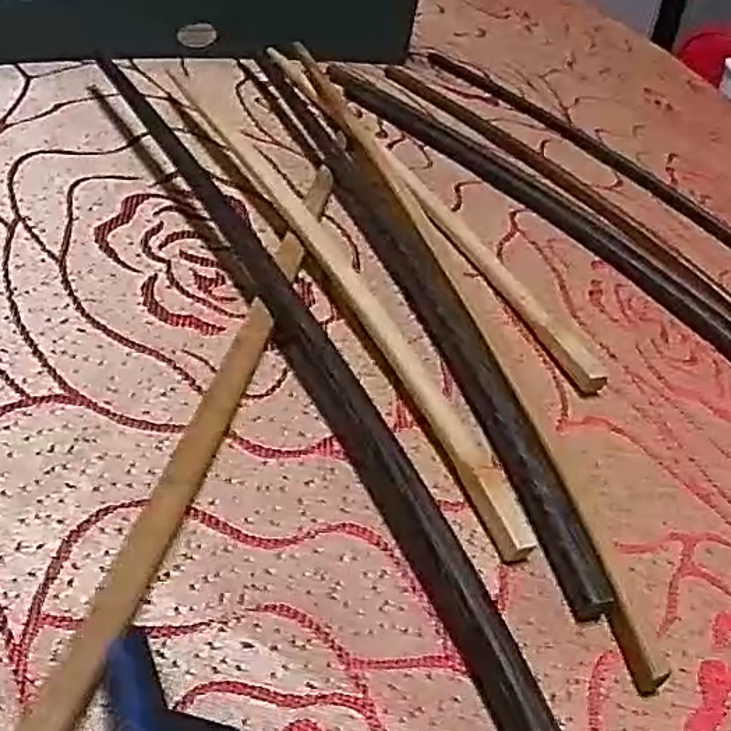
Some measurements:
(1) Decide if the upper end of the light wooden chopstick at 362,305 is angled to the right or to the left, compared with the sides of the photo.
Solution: To the left
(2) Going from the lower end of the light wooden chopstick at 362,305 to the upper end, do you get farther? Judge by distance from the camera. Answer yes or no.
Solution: Yes
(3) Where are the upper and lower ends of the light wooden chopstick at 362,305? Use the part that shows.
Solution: 169,72 and 529,555
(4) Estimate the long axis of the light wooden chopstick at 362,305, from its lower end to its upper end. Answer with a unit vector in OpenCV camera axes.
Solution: [-0.46, -0.66, 0.60]
